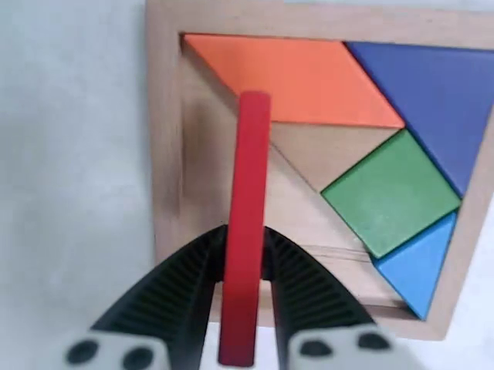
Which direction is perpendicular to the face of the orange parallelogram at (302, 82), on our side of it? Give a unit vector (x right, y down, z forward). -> x=-0.06, y=0.34, z=-0.94
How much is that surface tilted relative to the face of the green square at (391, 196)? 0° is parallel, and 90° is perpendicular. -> 1°
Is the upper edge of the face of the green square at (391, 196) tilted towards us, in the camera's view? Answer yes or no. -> Yes
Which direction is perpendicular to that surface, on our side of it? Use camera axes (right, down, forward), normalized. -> x=-0.04, y=0.34, z=-0.94
